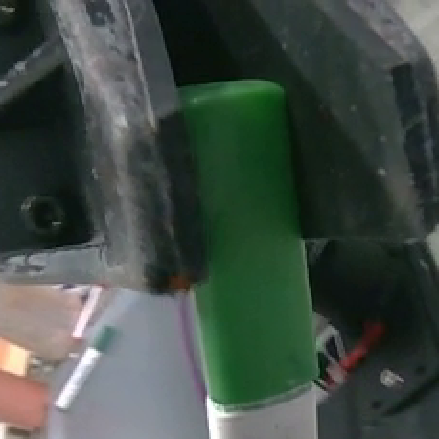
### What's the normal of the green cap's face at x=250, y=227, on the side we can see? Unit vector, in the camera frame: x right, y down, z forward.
(0.09, 0.43, -0.90)

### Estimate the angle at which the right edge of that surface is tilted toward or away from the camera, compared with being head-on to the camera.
8° away from the camera

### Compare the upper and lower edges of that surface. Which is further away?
the lower edge

